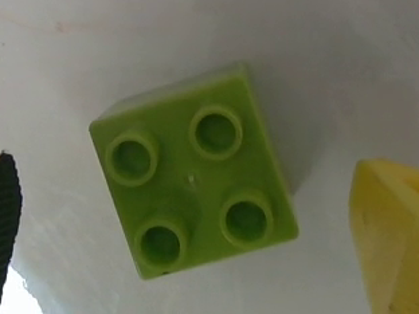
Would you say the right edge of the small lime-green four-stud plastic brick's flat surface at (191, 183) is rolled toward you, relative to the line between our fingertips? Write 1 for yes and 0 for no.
1
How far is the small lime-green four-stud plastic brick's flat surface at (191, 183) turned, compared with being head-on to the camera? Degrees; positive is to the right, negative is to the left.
-8
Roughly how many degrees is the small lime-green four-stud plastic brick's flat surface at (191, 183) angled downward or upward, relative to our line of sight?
Down by 17°.
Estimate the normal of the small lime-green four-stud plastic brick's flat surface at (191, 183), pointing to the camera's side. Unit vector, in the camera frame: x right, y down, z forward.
x=-0.09, y=0.25, z=-0.96
